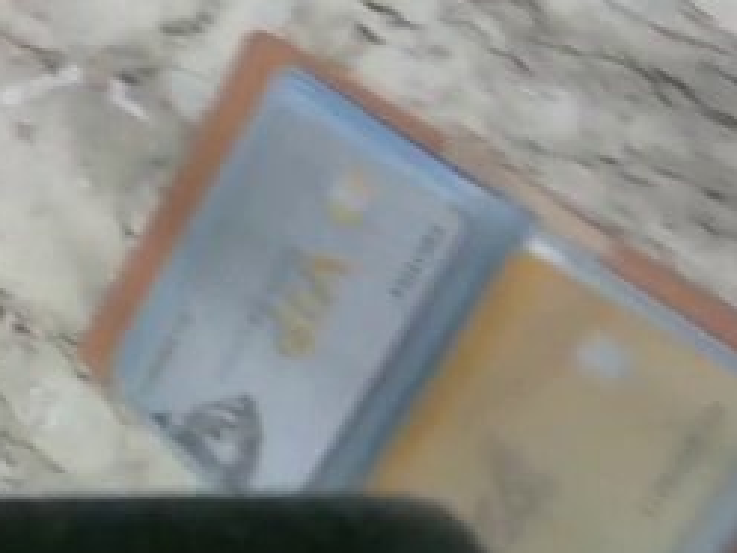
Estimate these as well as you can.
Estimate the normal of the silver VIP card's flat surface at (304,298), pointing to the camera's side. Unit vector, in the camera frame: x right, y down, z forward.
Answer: (-0.50, -0.05, -0.86)
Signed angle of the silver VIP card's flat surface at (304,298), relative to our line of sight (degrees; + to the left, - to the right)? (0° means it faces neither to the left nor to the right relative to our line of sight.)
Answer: 33
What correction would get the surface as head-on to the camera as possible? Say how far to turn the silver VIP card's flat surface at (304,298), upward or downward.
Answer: Turn it down by 2°
